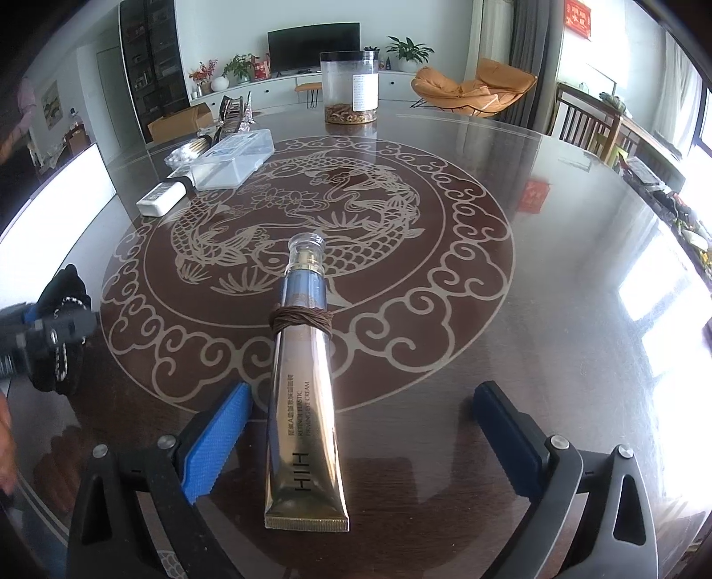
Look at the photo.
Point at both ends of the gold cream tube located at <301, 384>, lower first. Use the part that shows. <308, 533> and <307, 232>
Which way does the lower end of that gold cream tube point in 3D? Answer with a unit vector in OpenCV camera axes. x=0.09, y=0.74, z=-0.66
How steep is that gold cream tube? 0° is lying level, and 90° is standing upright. 2°.
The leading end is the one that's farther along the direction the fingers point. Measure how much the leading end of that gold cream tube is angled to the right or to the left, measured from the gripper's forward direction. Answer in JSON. {"direction": "left", "degrees": 7}
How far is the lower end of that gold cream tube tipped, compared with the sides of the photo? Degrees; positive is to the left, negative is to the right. 0
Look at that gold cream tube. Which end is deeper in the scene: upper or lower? The upper end.
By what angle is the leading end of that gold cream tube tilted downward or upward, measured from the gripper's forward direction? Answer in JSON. {"direction": "up", "degrees": 37}
